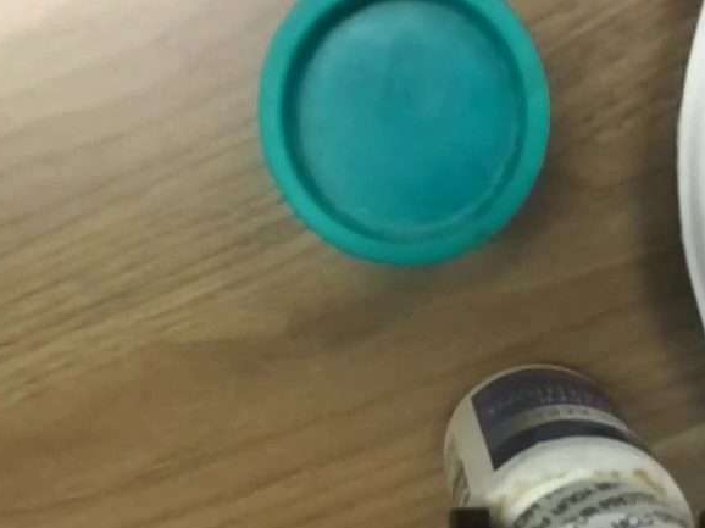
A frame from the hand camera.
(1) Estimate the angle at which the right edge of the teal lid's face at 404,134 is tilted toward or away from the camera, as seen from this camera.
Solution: 3° toward
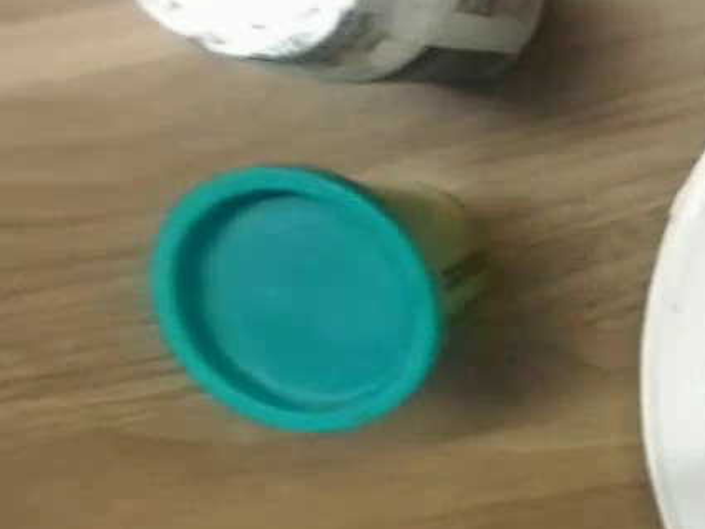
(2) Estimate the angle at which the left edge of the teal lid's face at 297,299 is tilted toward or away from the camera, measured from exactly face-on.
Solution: 26° away
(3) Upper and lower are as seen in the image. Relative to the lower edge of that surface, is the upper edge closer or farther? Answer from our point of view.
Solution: closer
